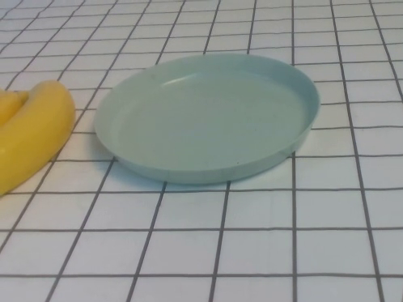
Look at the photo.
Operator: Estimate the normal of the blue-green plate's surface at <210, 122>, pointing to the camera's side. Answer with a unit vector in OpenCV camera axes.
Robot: (-0.13, -0.80, -0.58)
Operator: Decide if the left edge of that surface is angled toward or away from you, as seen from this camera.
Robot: Away from me
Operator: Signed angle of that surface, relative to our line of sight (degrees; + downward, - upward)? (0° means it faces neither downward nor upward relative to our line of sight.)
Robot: -57
